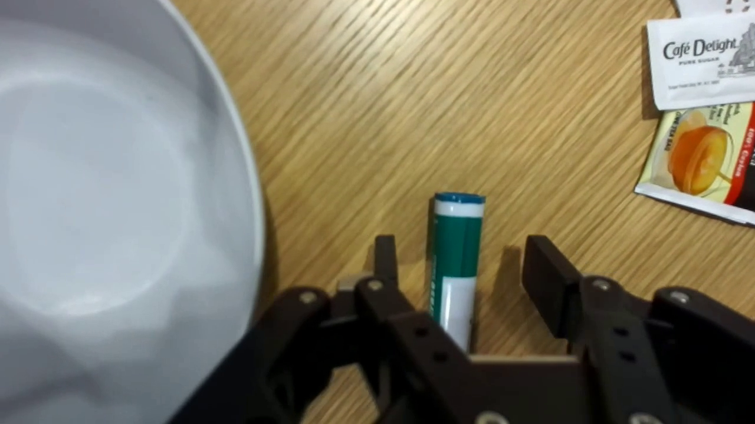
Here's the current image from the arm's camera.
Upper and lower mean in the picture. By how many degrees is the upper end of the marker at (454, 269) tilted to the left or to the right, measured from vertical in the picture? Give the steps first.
Ends: upper (458, 192); lower (450, 349)
Result: right by 3°

